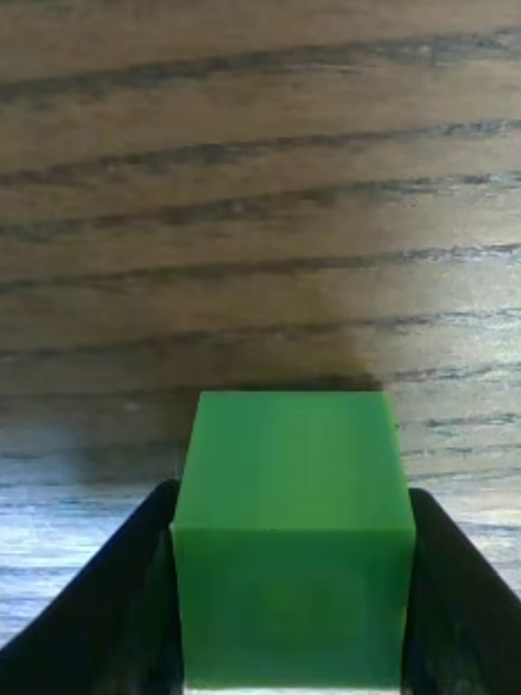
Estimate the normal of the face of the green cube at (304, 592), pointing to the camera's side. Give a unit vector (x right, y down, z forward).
[0.00, 0.35, -0.94]
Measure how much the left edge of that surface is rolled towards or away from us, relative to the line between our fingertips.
towards by 3 degrees
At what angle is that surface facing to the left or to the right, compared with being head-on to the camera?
right by 4 degrees
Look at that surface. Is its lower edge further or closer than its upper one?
further
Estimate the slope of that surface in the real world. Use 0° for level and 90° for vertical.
9 degrees
